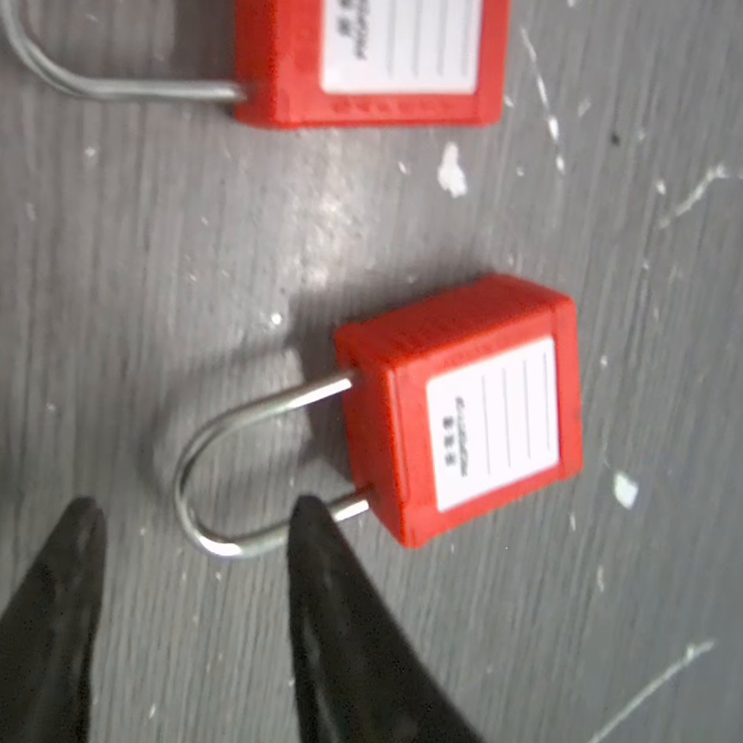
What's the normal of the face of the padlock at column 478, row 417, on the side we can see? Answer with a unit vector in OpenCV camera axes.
[0.51, 0.37, -0.77]

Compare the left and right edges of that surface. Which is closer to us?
left

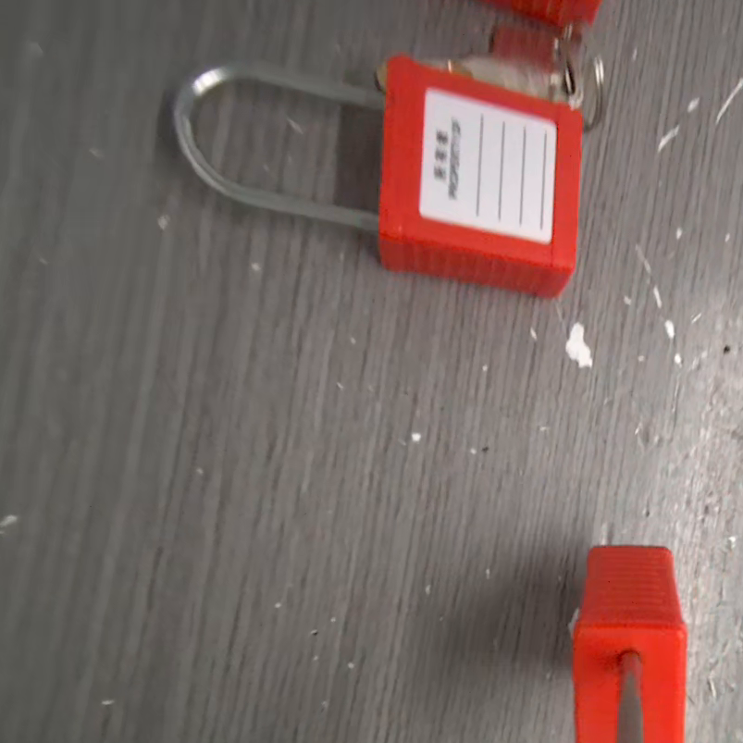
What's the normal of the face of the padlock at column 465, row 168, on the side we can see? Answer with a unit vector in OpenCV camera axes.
[-0.03, -0.22, -0.97]

